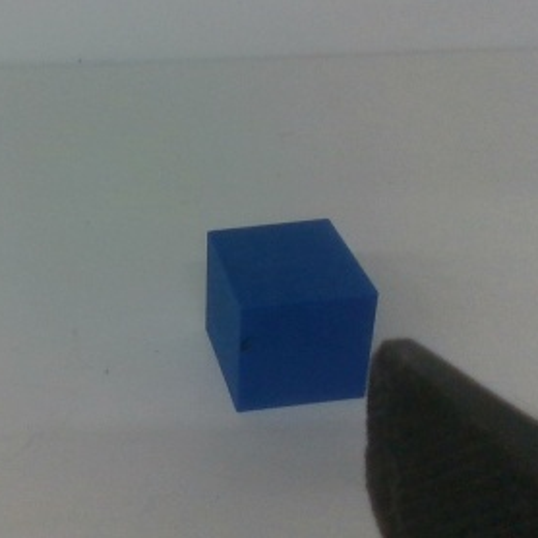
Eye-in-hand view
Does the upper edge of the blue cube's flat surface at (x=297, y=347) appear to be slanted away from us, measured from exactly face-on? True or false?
false
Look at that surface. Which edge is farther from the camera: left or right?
the right edge
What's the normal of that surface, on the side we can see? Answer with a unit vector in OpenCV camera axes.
[0.24, 0.62, -0.75]
